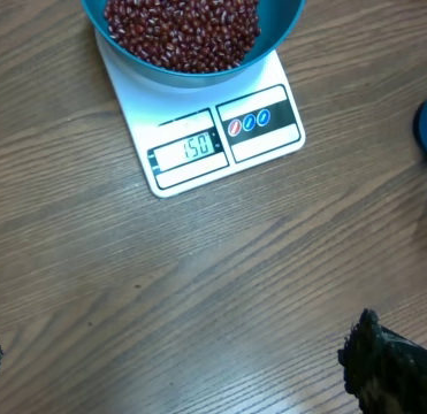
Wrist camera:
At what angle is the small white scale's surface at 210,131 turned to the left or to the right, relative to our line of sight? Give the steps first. Normal (right, down, forward): [0.19, 0.01, -0.98]
Result: Right by 11°
